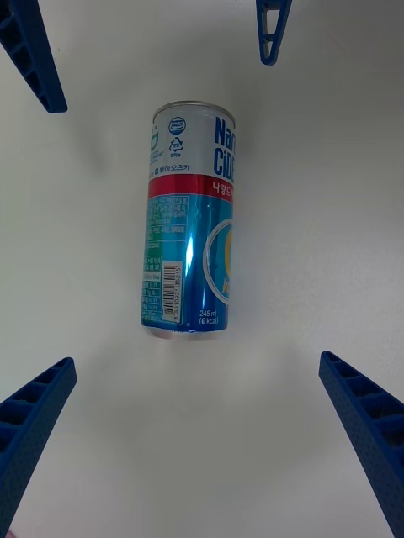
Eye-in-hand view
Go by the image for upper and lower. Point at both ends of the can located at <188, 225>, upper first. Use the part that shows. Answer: <198, 101> and <179, 338>
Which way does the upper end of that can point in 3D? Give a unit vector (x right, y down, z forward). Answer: (0.08, -1.00, 0.04)
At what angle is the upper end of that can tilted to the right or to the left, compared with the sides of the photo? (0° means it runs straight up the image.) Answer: 5 degrees right
